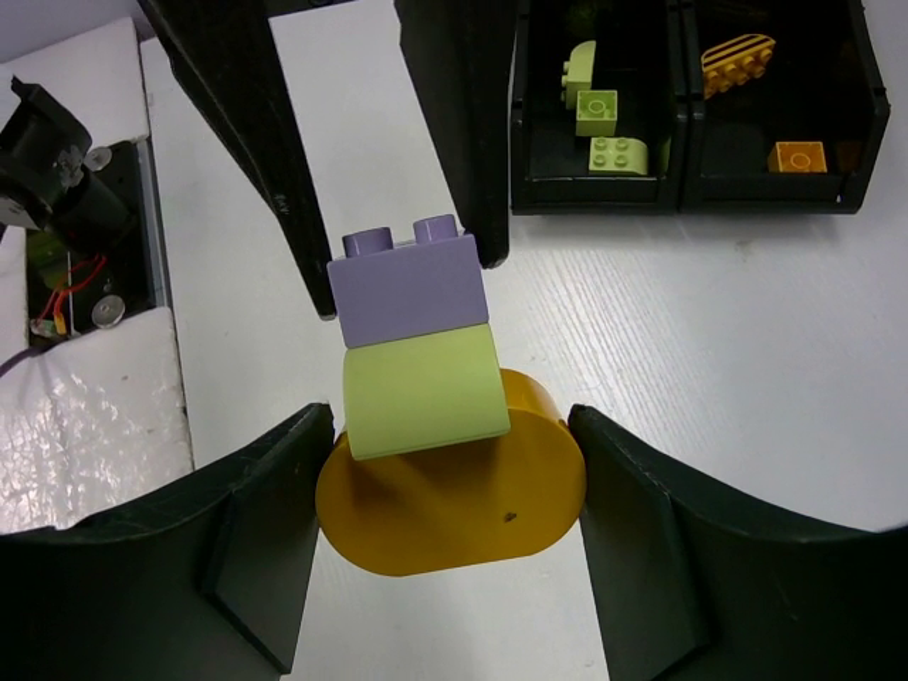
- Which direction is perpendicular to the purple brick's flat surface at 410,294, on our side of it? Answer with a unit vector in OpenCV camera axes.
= x=0.03, y=0.16, z=-0.99
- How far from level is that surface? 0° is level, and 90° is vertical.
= 33 degrees
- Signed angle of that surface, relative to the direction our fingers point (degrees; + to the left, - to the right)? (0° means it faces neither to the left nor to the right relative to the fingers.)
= -3
